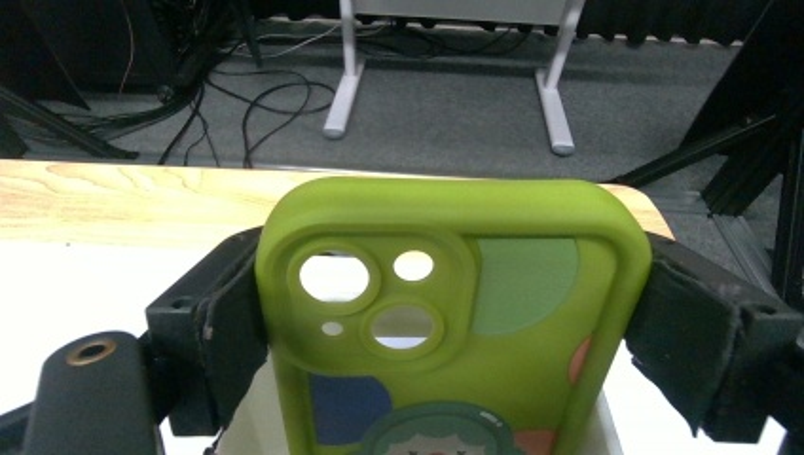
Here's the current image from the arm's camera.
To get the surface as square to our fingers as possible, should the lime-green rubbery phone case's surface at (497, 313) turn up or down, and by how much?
Turn it up by 6 degrees.
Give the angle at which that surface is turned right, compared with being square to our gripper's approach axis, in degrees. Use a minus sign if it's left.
2
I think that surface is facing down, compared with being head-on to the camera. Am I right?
Yes.
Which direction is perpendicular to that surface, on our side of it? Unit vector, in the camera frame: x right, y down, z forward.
x=0.03, y=0.40, z=-0.91
